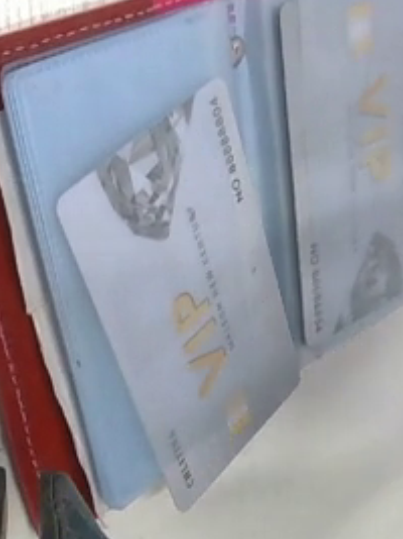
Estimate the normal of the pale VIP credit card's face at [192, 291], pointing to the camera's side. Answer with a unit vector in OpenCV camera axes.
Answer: (0.73, 0.14, -0.67)
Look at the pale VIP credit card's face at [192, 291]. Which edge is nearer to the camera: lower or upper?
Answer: The upper edge
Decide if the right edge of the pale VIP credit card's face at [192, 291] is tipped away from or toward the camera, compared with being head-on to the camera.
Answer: Away from the camera
